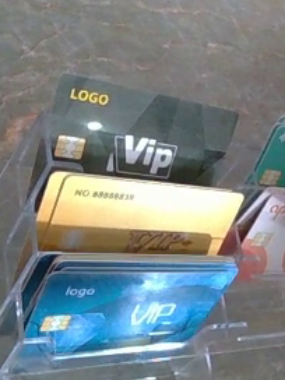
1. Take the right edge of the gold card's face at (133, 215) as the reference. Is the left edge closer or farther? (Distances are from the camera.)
closer
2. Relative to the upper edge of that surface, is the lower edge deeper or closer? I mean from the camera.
deeper
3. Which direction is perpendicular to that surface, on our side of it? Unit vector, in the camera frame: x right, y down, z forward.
x=0.43, y=0.49, z=-0.76
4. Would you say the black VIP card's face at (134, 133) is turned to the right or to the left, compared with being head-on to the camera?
to the right
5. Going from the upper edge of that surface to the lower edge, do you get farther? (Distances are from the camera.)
yes
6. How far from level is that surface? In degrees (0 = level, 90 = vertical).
49 degrees
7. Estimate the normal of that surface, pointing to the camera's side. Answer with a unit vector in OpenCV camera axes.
x=0.49, y=0.33, z=-0.80
